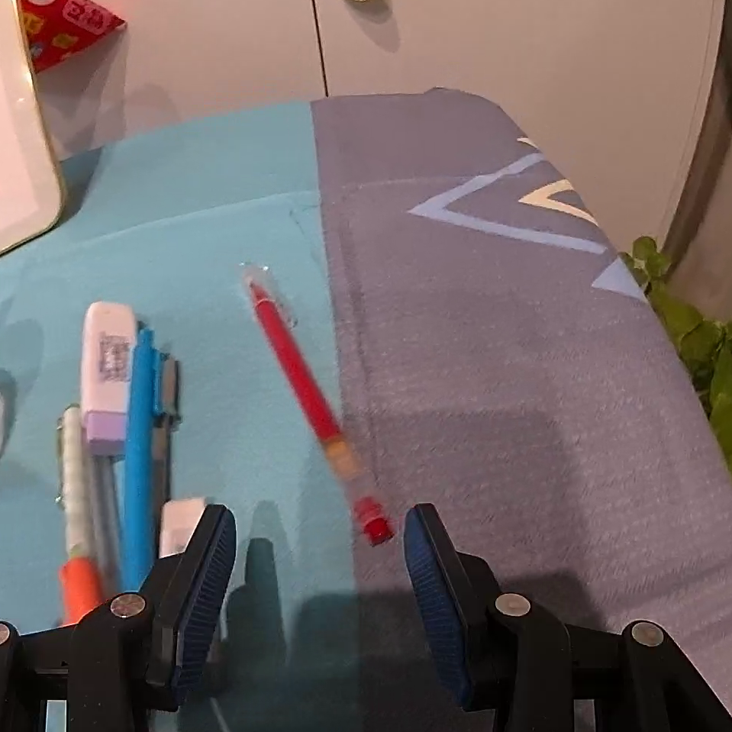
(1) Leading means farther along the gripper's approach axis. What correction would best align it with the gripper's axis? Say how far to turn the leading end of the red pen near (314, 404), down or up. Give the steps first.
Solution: Ends: upper (245, 267); lower (384, 541)
Axis, lower to upper (right, down, forward): [-0.44, -0.70, 0.56]
Fingers: [-0.09, -0.20, 0.98]
Result: Turn it 38° down.
